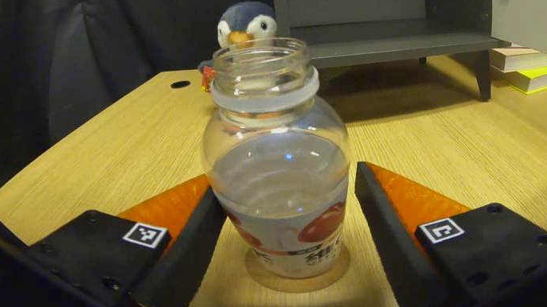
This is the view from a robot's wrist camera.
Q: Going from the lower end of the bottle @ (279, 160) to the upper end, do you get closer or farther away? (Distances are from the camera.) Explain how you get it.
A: Ends: upper (257, 39); lower (307, 277)
Axis, lower to upper (right, down, forward): x=-0.15, y=-0.89, z=-0.44
Result: closer
